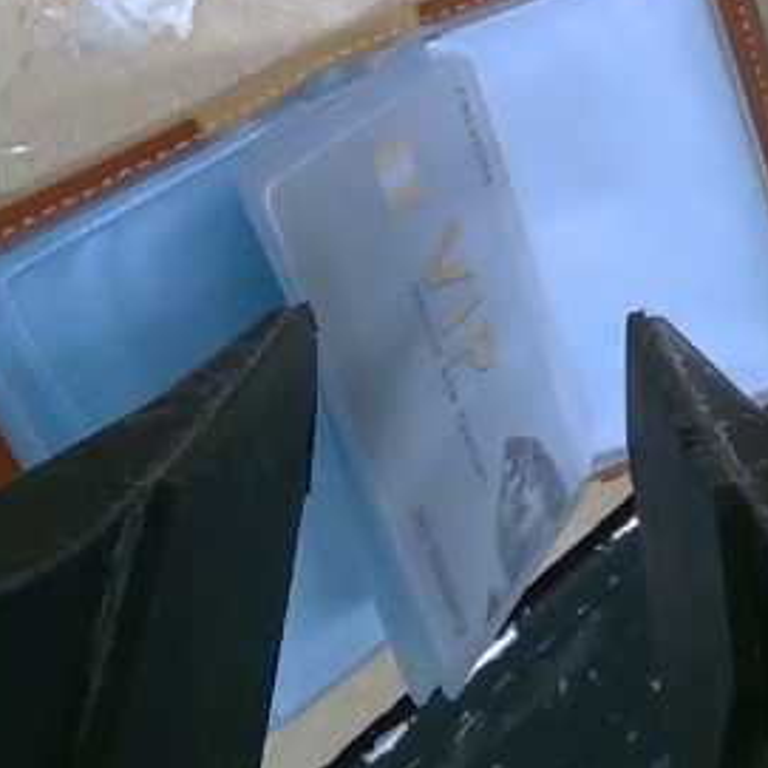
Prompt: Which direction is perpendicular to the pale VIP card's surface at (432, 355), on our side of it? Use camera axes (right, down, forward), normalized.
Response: x=0.76, y=0.05, z=-0.64

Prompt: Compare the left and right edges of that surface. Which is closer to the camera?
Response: The left edge

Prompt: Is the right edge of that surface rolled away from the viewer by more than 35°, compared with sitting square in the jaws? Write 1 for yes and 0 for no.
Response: 1

